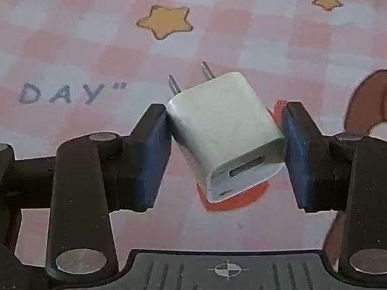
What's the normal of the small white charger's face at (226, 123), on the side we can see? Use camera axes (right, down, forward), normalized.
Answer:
x=-0.16, y=-0.48, z=-0.86
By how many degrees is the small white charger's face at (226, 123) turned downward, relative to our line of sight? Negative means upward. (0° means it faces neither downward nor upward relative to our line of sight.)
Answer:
-31
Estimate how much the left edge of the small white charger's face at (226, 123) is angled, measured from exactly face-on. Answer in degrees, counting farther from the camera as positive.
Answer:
7
